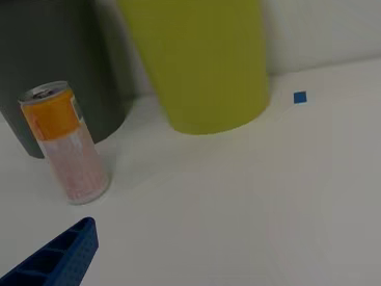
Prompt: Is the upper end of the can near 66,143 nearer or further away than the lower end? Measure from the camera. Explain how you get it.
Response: Ends: upper 40,85; lower 92,199
Axis, lower to upper (right, down, forward): x=-0.25, y=-0.85, z=-0.47
Result: nearer

